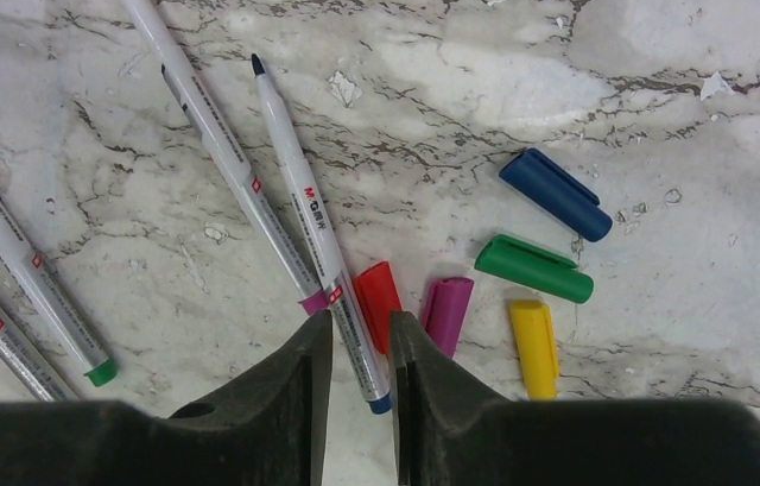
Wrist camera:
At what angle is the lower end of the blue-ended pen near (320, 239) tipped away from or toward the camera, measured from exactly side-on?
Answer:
12 degrees away from the camera
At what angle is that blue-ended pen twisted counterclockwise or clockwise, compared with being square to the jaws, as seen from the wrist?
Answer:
21 degrees counterclockwise
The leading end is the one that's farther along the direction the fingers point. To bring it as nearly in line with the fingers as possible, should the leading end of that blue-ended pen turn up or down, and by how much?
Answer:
turn it 55 degrees down
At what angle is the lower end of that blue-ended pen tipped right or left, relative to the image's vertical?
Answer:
20 degrees right
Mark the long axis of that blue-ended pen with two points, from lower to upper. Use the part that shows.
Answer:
(383, 413) and (255, 54)
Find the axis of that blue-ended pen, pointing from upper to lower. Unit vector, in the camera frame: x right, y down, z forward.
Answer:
x=0.30, y=0.93, z=0.23
